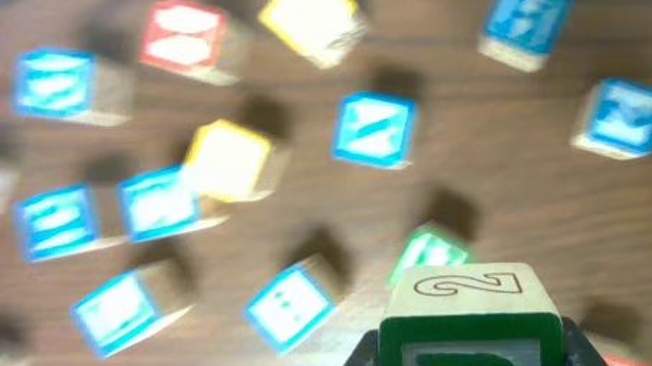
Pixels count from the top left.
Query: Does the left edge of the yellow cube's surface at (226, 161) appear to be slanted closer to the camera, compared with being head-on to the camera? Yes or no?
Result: No.
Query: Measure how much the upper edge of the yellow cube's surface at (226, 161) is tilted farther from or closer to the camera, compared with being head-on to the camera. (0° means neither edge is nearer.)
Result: 0 degrees.
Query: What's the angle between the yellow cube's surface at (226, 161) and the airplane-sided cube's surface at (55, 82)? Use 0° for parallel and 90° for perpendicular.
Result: 4 degrees.
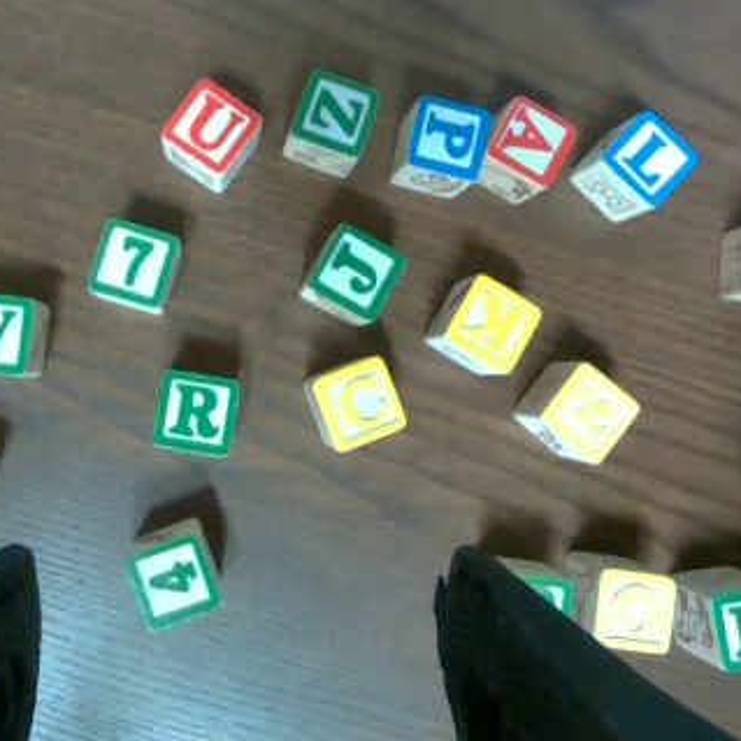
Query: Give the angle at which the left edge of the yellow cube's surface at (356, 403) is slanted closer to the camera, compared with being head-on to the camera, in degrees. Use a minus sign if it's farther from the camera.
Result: 10
